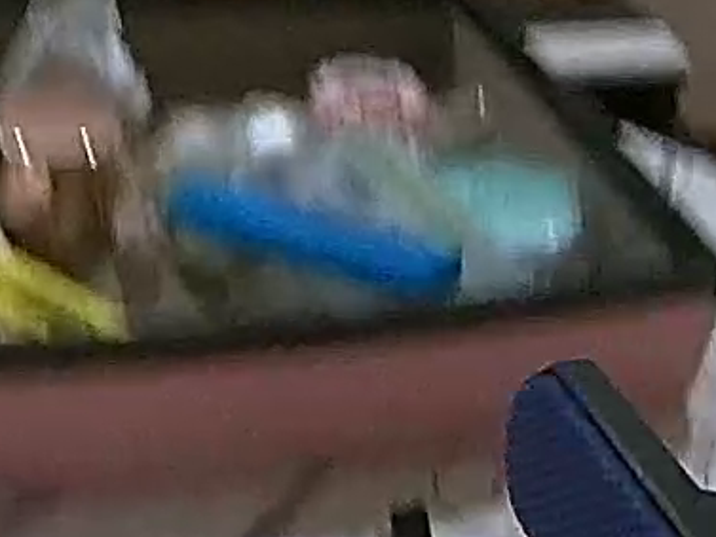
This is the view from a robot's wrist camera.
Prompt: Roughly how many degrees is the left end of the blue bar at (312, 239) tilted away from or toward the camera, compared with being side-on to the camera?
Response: 36° away from the camera

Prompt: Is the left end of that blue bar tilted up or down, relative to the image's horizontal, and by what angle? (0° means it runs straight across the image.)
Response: 16° up

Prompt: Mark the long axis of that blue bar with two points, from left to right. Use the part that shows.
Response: (164, 197) and (459, 280)

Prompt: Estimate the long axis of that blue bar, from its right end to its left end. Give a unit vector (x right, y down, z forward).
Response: x=-0.81, y=-0.24, z=0.54

